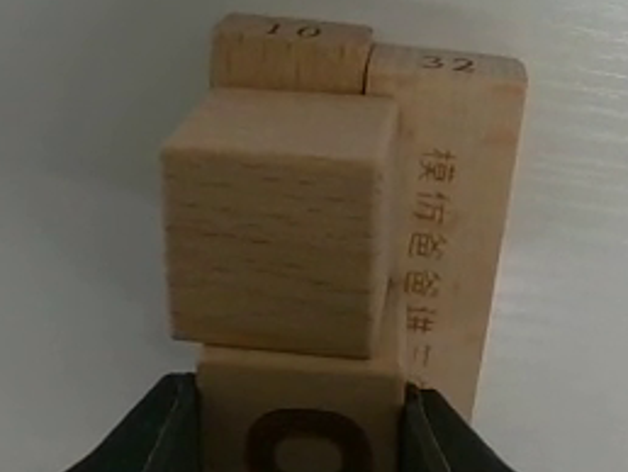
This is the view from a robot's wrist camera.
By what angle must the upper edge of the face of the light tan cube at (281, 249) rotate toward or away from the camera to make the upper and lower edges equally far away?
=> turn it away from the camera by 25°
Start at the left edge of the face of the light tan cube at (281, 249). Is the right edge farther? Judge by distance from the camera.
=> no
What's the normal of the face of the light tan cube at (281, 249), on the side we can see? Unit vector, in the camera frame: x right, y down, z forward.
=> [-0.15, 0.40, -0.90]
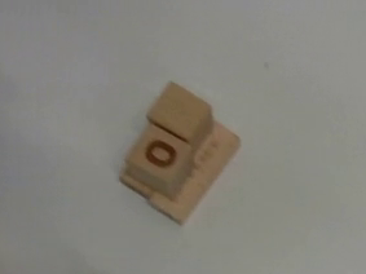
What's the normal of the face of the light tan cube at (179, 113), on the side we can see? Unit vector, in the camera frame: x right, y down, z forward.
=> [-0.04, -0.43, -0.90]
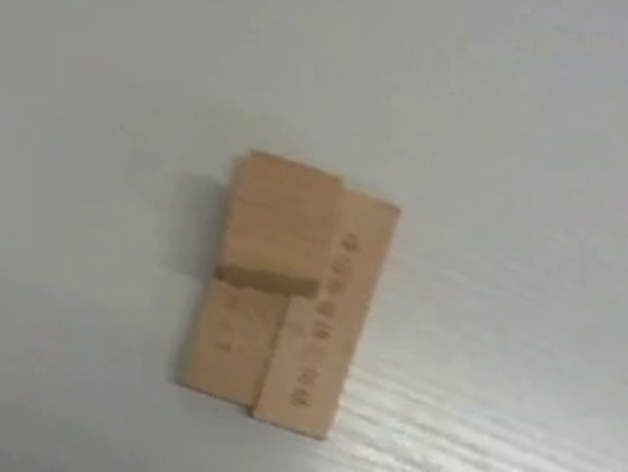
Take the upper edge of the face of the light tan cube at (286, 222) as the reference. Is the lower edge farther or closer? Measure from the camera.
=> closer
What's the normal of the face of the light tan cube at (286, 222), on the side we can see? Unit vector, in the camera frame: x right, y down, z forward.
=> [0.05, -0.18, -0.98]
